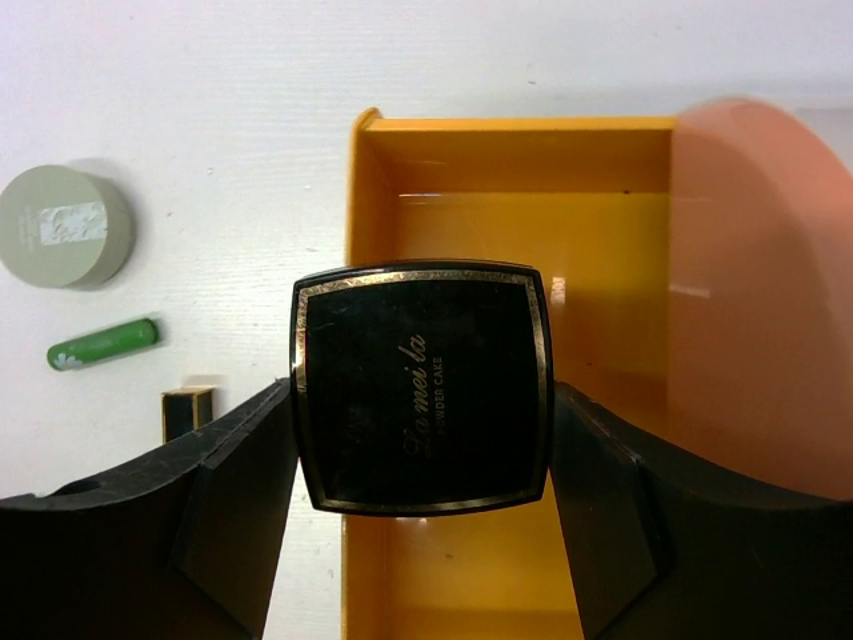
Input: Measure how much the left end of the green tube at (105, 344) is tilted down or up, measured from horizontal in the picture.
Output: 17° down
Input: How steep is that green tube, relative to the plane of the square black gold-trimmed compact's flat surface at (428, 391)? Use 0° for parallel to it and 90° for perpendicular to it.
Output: 3°
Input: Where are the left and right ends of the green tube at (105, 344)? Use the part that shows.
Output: (48, 362) and (157, 328)
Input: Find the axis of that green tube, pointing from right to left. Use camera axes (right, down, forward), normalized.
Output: (-0.96, 0.29, -0.01)
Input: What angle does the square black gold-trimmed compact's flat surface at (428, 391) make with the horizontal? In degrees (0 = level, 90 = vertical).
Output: 7°
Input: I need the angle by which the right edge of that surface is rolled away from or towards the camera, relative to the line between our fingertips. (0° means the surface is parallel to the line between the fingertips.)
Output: 0°
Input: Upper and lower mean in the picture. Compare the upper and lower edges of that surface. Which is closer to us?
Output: upper
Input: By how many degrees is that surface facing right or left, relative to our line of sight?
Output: 0°
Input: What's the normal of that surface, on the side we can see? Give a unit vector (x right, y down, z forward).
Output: (-0.01, 0.12, -0.99)
